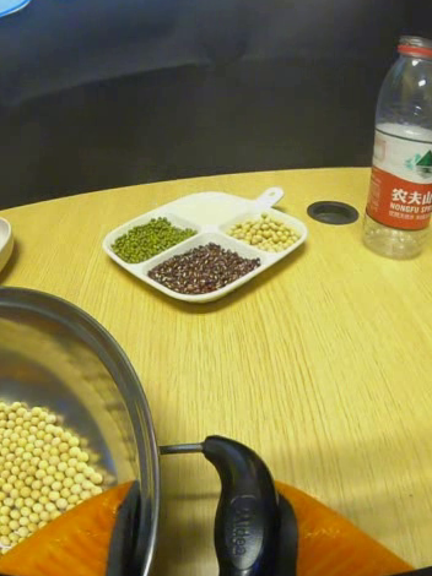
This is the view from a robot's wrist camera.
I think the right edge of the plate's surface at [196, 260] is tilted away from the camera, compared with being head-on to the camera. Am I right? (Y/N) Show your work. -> Normal (right, down, forward): x=-0.12, y=-0.76, z=-0.63
Result: N
